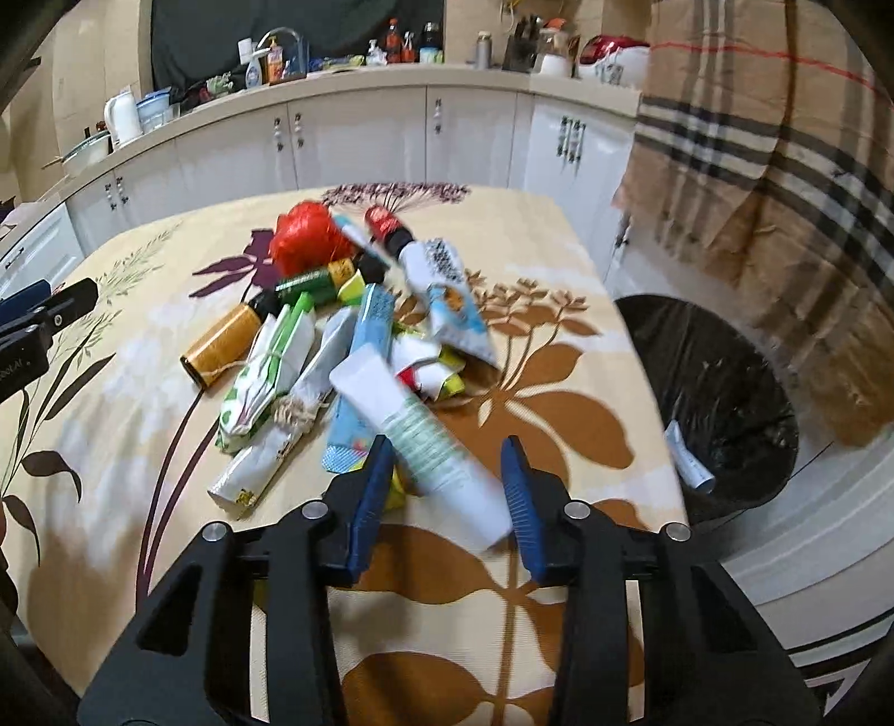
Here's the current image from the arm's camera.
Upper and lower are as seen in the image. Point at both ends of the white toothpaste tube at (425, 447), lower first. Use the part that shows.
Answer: (508, 532) and (347, 357)
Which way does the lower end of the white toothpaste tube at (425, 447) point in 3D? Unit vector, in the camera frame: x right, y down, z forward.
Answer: [0.67, 0.66, -0.32]
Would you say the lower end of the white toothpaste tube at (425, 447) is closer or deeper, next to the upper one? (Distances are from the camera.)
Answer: closer
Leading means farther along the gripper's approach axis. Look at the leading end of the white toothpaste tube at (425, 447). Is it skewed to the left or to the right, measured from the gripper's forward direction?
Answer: left
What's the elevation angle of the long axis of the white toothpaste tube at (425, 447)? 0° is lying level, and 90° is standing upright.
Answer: 11 degrees
